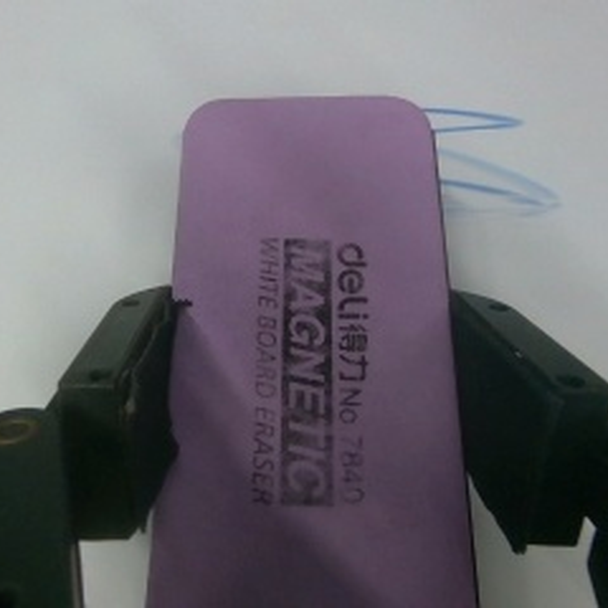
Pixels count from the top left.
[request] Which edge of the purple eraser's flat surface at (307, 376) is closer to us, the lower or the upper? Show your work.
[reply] Normal (right, down, forward): x=0.02, y=-0.27, z=-0.96
Result: The lower edge
